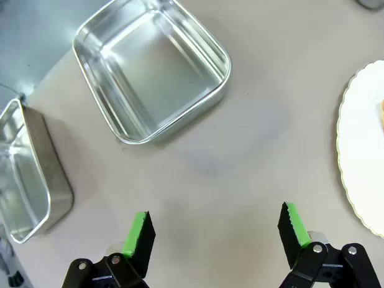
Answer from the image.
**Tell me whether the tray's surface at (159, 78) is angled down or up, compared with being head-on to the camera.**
Up.

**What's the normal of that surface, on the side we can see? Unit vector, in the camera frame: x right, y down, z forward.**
x=-0.19, y=-0.08, z=-0.98

